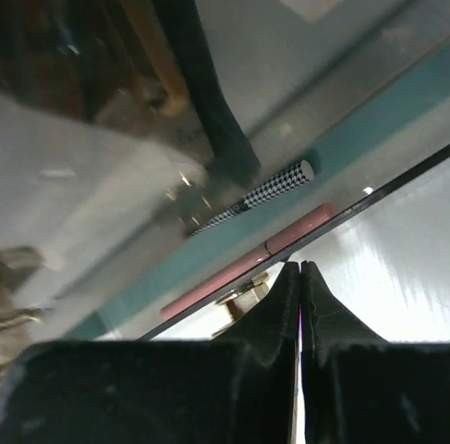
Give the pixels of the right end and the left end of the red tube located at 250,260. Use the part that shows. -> 332,207 and 161,317
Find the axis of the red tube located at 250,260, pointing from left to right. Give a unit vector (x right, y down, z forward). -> [0.64, -0.48, -0.60]
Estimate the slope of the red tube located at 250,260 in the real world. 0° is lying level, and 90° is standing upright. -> 2°
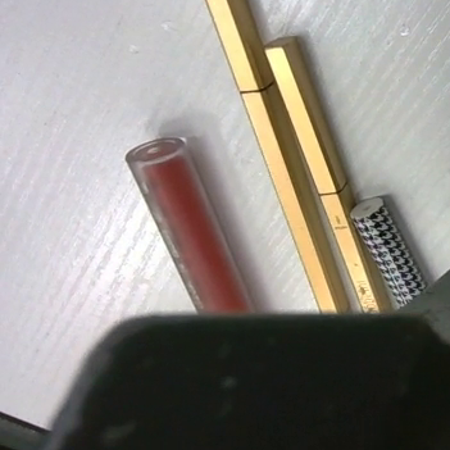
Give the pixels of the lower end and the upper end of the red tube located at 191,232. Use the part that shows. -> 229,320 and 151,141
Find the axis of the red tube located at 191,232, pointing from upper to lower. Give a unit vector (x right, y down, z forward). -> [0.32, 0.84, 0.44]
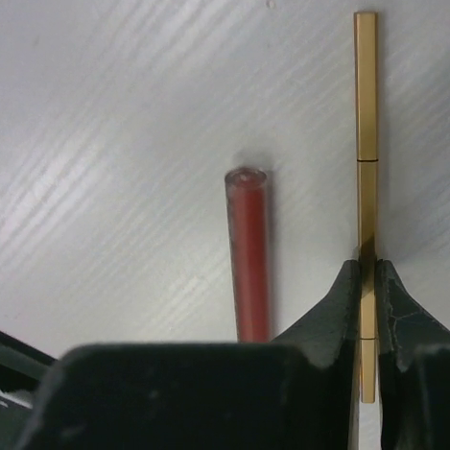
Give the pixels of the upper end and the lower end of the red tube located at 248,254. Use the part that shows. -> 244,167 and 253,342
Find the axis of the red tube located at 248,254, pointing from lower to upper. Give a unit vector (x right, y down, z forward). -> [-0.07, -0.82, -0.57]
